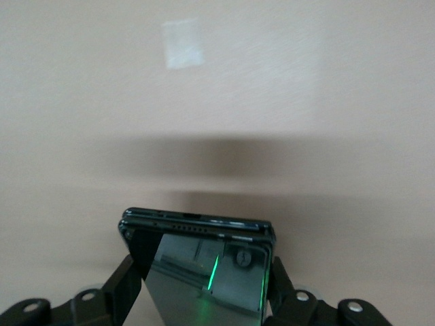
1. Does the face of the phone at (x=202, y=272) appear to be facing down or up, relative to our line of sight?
Down.
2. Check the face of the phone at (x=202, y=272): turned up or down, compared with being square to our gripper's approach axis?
Down.
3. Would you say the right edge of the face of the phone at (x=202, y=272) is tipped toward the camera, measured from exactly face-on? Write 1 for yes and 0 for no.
1
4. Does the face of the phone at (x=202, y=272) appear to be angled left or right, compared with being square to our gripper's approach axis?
Left.
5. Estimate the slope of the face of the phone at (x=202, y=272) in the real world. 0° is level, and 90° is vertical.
17°.
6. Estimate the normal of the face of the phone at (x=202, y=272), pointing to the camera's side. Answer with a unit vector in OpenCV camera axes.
(-0.21, 0.45, -0.87)
